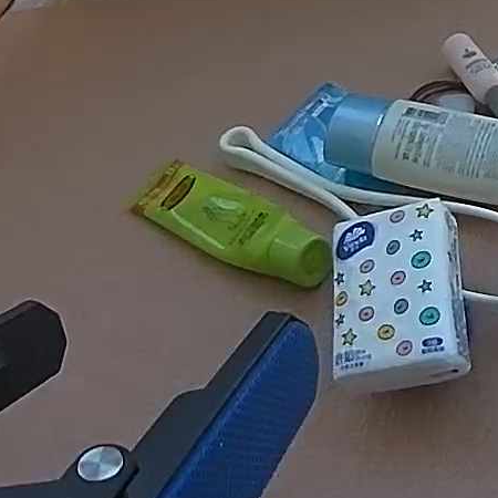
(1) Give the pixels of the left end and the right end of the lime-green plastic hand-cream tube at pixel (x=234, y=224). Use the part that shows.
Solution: (x=142, y=177) and (x=329, y=269)
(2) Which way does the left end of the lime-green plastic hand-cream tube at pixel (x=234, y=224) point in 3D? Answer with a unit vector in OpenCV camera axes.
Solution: (-0.60, -0.29, 0.74)
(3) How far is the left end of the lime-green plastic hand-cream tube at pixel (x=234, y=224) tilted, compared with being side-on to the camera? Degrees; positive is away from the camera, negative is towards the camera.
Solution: 51
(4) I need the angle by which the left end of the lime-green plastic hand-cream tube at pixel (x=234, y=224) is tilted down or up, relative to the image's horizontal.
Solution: up by 26°
